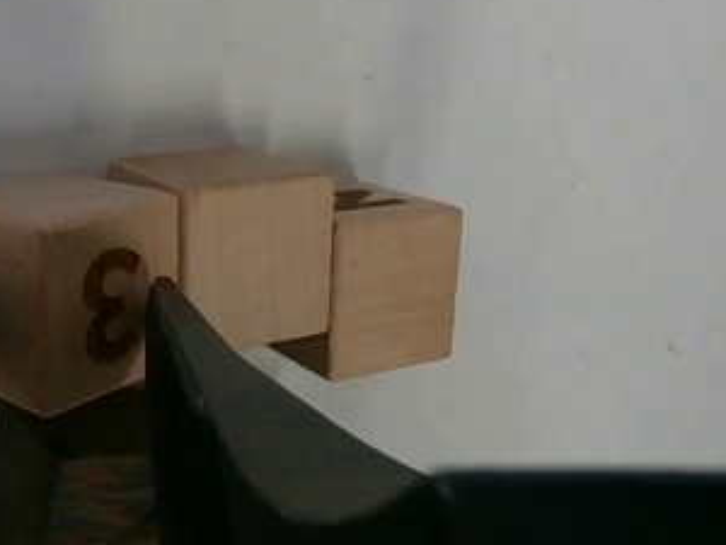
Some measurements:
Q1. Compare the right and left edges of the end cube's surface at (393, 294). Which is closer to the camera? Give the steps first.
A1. Normal (right, down, forward): [0.64, 0.27, -0.72]
Result: left

